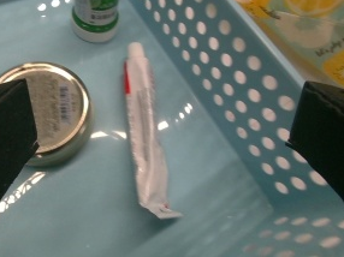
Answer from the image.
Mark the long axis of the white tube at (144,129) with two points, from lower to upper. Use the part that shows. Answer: (156,220) and (132,42)
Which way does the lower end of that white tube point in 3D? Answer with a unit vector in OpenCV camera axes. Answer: [0.16, 0.92, -0.35]
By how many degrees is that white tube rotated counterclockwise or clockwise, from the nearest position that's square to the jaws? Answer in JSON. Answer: {"direction": "counterclockwise", "degrees": 10}
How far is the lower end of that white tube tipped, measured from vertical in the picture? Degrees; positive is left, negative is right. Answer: -7
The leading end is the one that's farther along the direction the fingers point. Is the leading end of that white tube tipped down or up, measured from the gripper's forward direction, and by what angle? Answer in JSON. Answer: {"direction": "up", "degrees": 47}
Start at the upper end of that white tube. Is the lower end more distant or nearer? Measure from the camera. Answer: nearer
